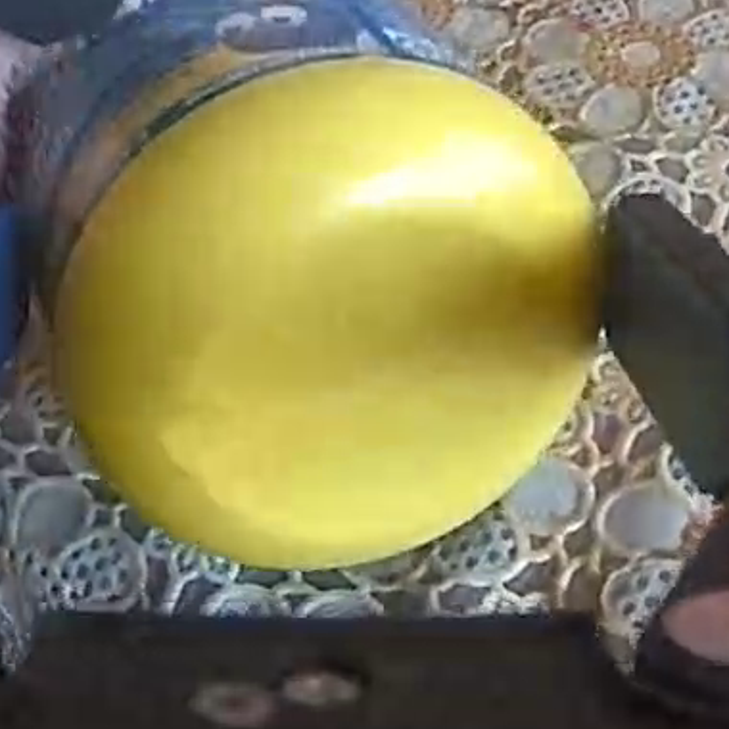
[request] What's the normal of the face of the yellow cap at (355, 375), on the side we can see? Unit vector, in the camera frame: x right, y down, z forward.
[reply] (0.26, 0.50, -0.83)
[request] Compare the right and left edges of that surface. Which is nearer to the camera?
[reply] The left edge.
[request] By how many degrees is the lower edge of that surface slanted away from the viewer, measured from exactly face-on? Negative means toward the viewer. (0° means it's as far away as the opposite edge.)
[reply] 32
